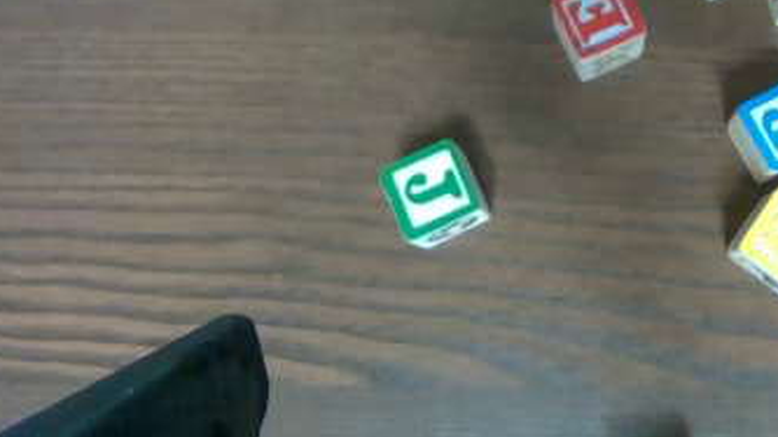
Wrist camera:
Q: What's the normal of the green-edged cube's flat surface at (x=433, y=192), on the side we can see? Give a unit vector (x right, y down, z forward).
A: x=-0.25, y=-0.11, z=-0.96
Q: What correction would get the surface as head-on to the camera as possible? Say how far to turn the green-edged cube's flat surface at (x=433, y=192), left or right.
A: Turn it right by 11 degrees.
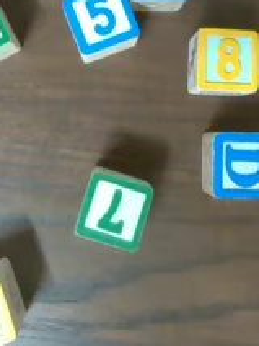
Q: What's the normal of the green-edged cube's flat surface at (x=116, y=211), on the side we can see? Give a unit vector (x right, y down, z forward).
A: x=0.04, y=0.06, z=-1.00
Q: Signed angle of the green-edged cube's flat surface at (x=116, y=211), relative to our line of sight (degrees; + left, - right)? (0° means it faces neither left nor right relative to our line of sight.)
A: -1
